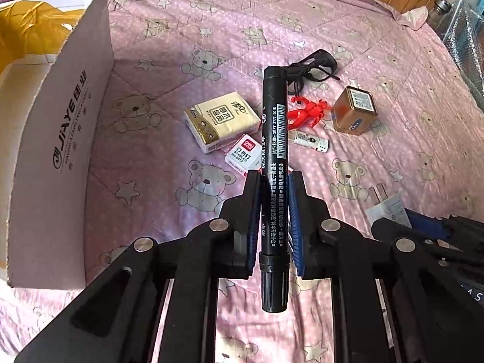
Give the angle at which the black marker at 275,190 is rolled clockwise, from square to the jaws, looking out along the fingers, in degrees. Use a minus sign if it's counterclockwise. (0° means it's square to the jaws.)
-1
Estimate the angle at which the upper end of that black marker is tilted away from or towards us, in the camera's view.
2 degrees towards us
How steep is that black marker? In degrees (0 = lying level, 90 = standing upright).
21 degrees
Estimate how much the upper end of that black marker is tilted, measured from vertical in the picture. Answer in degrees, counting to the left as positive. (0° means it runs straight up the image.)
1
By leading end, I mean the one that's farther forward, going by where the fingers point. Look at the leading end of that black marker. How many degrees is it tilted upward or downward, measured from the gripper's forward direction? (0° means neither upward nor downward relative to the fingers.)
59 degrees upward
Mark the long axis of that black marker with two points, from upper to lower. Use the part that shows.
274,65 and 276,313
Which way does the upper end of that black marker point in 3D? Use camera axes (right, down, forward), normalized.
[0.01, -1.00, 0.01]
